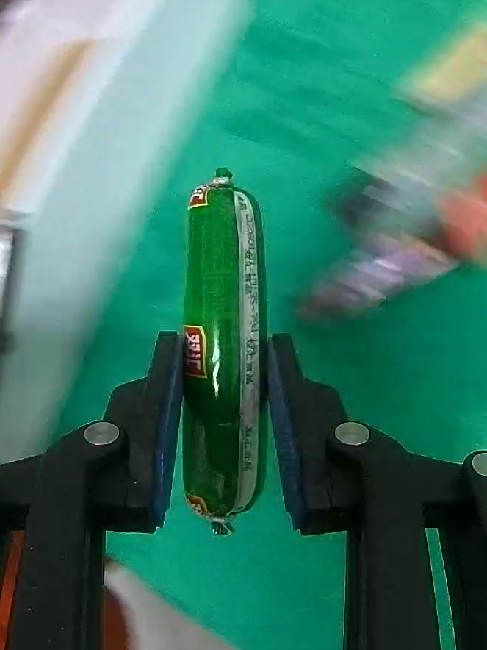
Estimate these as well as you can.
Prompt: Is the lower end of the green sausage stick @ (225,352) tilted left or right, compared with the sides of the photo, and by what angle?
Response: 0°

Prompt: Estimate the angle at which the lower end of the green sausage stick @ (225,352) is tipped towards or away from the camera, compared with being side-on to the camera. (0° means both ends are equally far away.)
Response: Towards by 3°

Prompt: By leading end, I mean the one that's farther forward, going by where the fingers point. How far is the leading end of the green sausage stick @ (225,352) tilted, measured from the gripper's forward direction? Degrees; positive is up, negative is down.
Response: 57

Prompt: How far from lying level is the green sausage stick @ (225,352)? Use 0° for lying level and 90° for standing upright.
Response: 8°

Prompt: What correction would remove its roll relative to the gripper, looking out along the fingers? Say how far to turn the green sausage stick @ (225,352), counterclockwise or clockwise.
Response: 0°

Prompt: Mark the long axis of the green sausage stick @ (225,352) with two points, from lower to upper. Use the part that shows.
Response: (224,534) and (225,169)

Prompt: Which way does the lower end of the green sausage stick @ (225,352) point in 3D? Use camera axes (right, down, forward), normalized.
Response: x=0.01, y=0.99, z=-0.11

